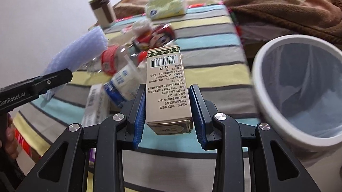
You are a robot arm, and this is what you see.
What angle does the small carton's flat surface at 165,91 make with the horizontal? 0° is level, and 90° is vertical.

10°

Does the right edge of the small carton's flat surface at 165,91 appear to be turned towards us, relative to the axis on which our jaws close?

yes

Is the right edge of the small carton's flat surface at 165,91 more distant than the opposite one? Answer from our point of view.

no

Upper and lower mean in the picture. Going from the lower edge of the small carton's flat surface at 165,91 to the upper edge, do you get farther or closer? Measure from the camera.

farther

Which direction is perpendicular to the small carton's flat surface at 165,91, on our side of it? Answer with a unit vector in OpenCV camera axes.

[-0.18, -0.48, -0.86]

